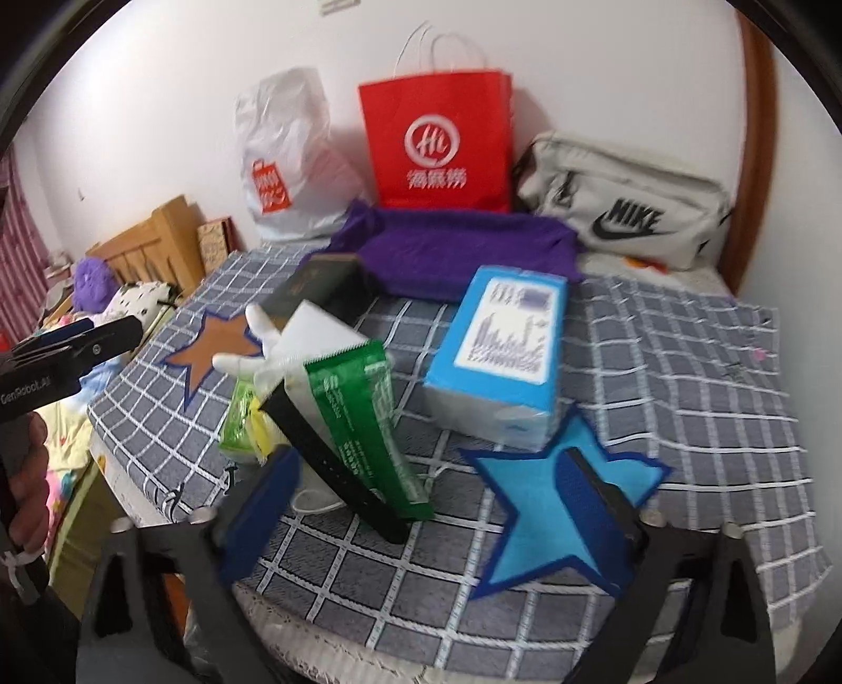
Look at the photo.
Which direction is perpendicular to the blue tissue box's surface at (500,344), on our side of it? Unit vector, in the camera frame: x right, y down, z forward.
[-0.12, -0.71, -0.69]
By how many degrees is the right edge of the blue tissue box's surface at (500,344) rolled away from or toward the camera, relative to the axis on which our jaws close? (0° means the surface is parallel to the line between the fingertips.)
toward the camera by 6 degrees
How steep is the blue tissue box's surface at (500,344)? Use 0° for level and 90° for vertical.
2 degrees
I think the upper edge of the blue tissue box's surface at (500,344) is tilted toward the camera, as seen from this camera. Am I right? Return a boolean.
false
